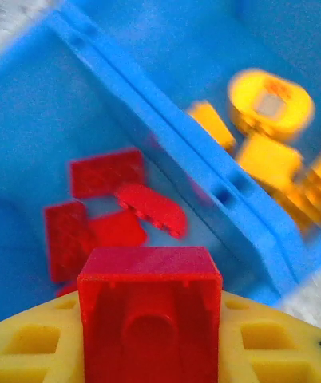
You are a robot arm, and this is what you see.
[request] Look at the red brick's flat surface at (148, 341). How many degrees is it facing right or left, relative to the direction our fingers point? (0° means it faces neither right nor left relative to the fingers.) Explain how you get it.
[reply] Normal (right, down, forward): [0.02, 0.00, -1.00]
Fingers: [-0.03, -0.43, 0.90]
Result: 1 degree left
